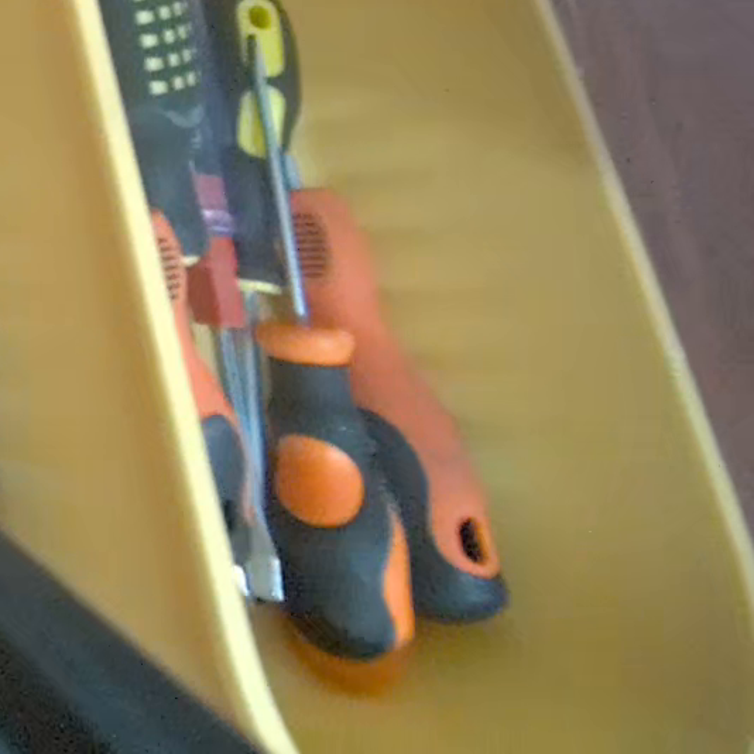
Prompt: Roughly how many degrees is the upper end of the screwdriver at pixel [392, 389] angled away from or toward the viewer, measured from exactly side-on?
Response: 0 degrees

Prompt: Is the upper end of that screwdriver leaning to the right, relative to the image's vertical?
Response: no

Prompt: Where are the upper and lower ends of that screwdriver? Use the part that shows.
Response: [307, 189] and [493, 627]

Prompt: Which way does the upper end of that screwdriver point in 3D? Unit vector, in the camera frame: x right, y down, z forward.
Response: x=-0.22, y=-0.98, z=0.01

